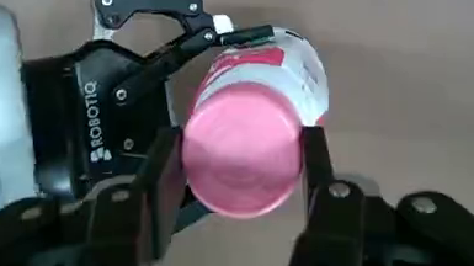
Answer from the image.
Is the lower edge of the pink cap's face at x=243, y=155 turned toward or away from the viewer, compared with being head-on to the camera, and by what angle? Away by 14°
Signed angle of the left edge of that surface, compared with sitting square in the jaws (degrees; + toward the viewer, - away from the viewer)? -1
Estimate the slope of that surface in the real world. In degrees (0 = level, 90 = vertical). 4°
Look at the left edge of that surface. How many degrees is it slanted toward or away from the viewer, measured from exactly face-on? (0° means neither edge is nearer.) Away by 5°
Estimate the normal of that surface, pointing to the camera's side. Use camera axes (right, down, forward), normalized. x=-0.09, y=0.21, z=-0.97
